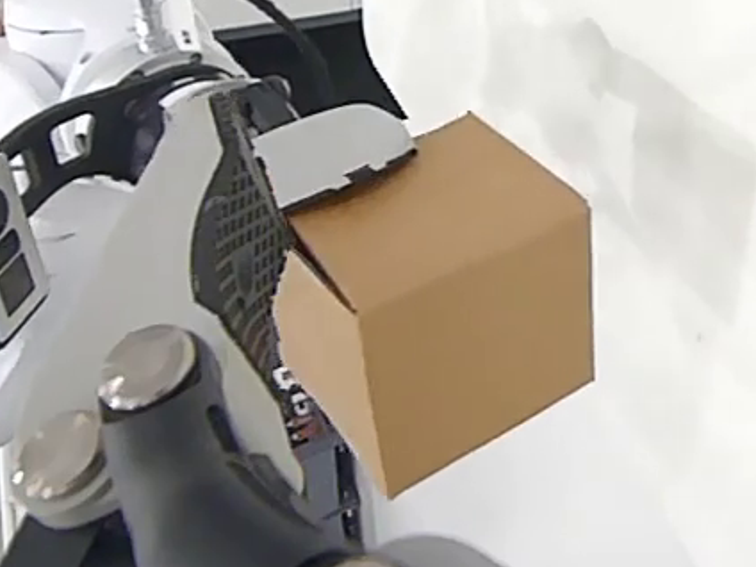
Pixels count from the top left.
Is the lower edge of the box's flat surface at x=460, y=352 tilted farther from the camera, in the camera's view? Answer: yep
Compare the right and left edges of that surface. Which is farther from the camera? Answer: right
